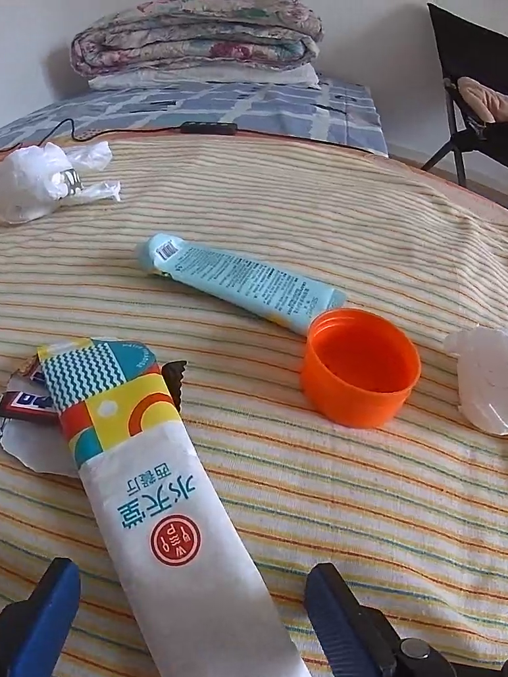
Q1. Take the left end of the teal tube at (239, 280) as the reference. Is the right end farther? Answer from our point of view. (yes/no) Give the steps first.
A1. Ends: right (337, 321); left (138, 246)
Axis, left to right (right, down, forward): x=0.91, y=0.39, z=-0.14
Result: no

